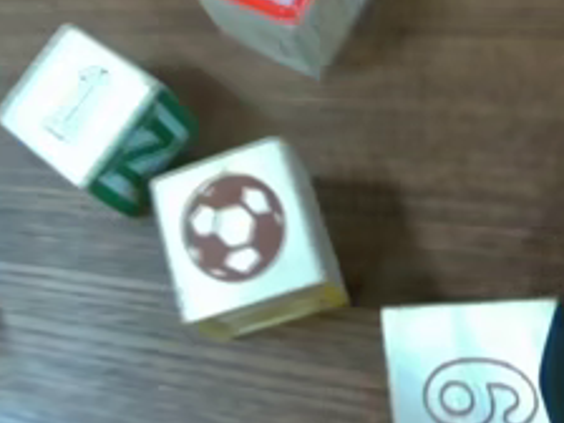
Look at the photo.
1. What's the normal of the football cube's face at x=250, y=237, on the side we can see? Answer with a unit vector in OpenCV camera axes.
[-0.22, -0.21, -0.95]
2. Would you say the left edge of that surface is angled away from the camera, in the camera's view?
Yes.
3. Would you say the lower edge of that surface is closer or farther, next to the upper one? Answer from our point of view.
Closer.
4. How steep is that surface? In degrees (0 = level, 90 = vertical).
1°.
